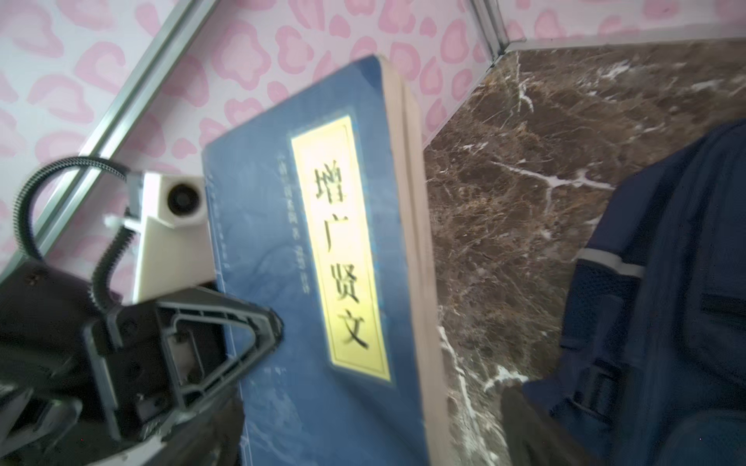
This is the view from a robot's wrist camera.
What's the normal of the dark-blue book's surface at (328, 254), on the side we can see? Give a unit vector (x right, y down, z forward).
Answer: [-0.55, 0.16, -0.82]
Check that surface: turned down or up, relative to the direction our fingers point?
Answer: up
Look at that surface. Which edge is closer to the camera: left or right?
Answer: right
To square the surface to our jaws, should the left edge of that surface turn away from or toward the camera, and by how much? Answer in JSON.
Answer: {"turn": "toward", "degrees": 34}
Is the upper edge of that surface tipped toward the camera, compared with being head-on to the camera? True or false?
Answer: true
